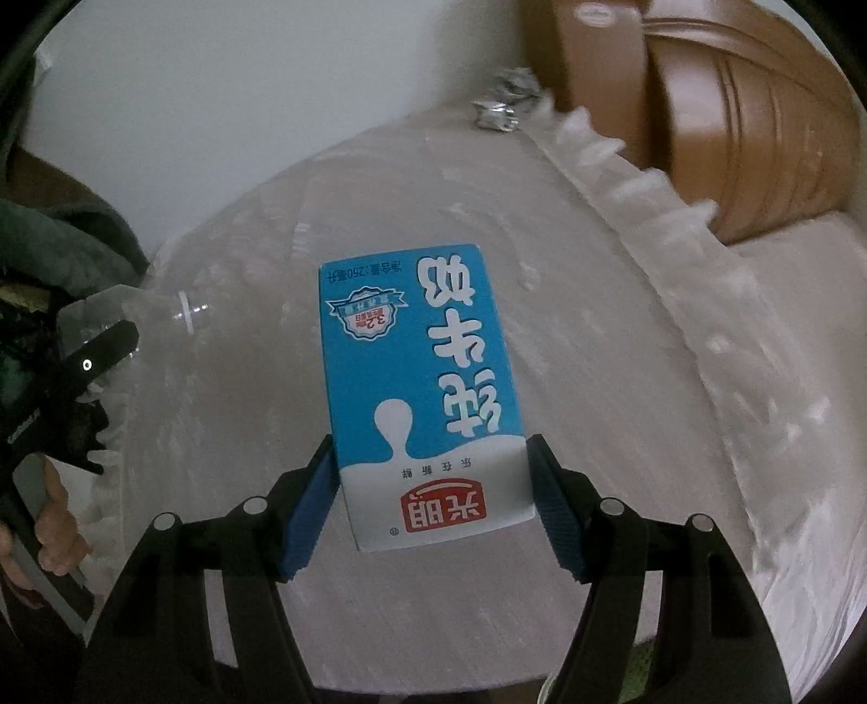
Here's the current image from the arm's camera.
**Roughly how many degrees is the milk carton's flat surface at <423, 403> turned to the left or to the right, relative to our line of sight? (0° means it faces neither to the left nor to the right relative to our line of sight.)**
right by 1 degree

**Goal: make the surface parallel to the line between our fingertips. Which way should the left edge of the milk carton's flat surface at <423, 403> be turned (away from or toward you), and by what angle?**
turn it away from me by 3 degrees

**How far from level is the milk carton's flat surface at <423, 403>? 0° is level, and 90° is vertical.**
20 degrees

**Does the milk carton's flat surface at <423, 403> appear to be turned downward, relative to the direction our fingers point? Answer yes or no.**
no

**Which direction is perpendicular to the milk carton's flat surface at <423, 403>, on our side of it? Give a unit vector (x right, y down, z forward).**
(0.05, -0.28, -0.96)

